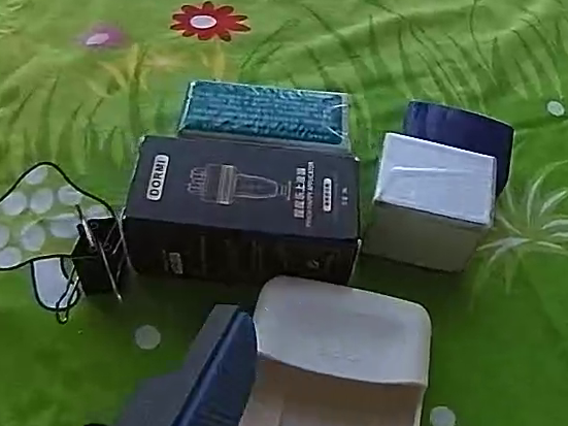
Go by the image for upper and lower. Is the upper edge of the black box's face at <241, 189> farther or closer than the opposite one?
Farther

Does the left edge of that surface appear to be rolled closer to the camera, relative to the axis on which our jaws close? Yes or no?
Yes

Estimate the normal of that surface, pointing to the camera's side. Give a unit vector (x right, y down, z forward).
(0.08, -0.54, -0.84)

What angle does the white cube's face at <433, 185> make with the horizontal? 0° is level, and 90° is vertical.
1 deg

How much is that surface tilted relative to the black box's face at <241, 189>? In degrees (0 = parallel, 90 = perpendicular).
3 deg

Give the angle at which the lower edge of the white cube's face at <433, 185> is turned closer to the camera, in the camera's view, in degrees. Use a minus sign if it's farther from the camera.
35

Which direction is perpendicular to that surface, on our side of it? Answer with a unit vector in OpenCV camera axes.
(0.06, -0.51, -0.86)

